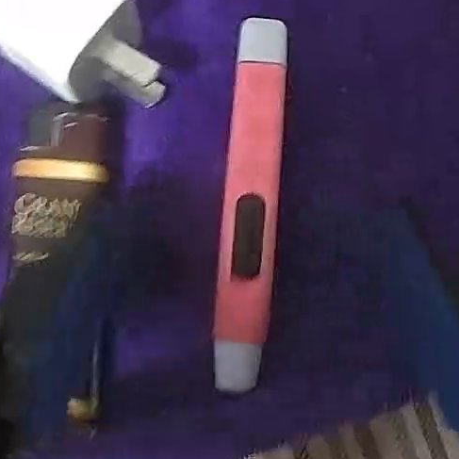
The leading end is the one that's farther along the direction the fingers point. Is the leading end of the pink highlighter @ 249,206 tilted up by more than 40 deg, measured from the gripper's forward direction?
yes

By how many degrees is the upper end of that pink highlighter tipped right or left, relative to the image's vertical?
4 deg right

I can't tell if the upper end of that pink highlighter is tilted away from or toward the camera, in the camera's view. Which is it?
away

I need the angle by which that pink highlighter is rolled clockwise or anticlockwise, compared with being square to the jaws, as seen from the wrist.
5 deg clockwise

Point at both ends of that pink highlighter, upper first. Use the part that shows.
263,18 and 235,393

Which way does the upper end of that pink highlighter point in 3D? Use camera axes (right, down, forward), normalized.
(0.08, -0.99, 0.13)

